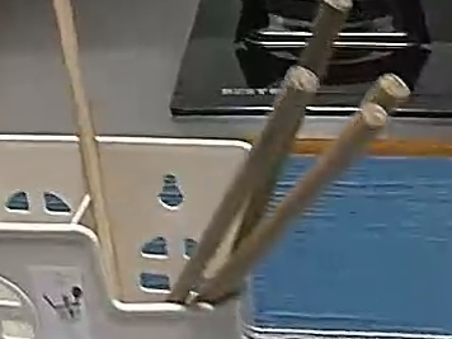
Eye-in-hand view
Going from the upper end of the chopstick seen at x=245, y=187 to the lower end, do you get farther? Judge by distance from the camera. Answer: Yep
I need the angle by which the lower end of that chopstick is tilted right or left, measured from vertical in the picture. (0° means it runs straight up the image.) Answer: 31° left
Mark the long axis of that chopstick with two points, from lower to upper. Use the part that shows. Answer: x=174, y=301 and x=314, y=72
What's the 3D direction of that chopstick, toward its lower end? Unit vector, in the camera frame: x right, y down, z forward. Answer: (-0.33, 0.59, 0.73)
